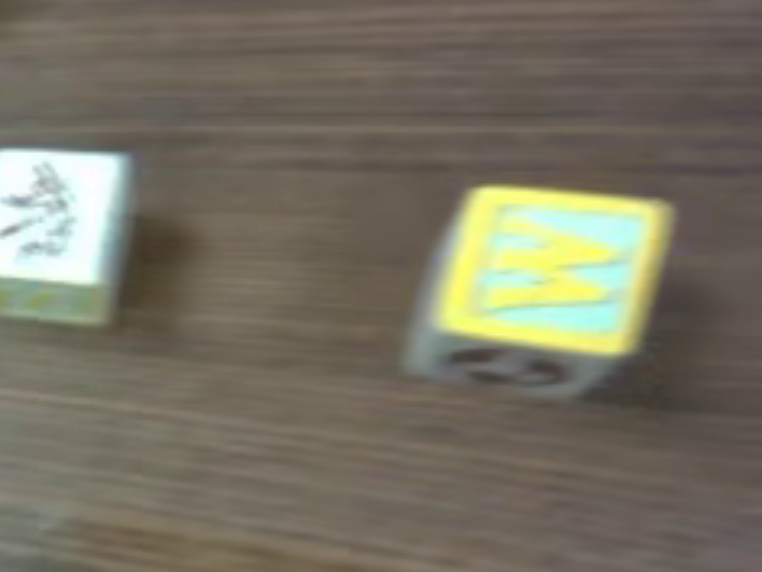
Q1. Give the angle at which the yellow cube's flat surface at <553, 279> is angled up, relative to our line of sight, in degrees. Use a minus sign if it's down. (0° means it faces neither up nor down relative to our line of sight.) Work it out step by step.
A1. Normal (right, down, forward): [0.15, -0.34, -0.93]
Result: 21

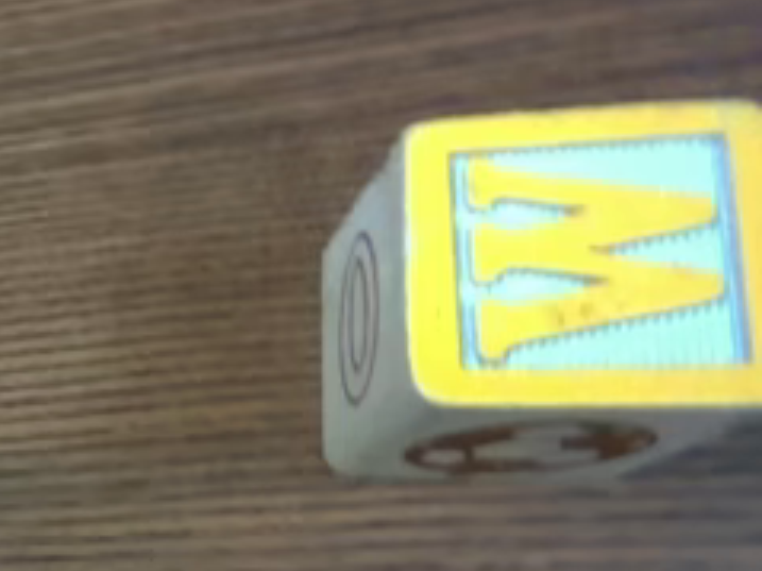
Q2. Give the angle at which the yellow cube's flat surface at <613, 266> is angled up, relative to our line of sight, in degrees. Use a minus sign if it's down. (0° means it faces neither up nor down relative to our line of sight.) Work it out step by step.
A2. Normal (right, down, forward): [0.27, -0.37, -0.89]
Result: 24

